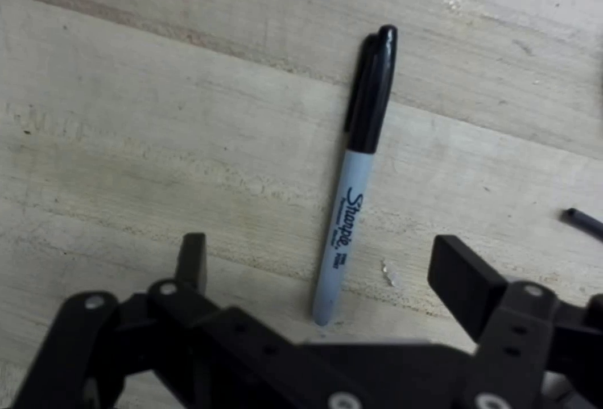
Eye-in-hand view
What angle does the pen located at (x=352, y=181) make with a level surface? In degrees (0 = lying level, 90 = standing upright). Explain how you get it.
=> Ends: upper (x=384, y=25); lower (x=322, y=325)
Axis, lower to upper (right, down, forward): (0.17, -0.96, -0.24)
Up: (0.09, 0.27, -0.96)
Result: 1 degree
